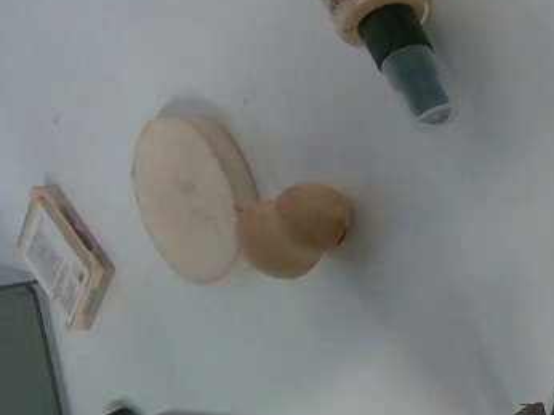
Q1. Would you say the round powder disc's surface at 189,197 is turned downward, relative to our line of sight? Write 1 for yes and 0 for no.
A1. 1

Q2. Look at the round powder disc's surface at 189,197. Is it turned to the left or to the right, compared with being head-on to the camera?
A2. Left

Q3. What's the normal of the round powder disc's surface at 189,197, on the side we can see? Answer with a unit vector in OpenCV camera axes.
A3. [-0.81, 0.13, -0.58]

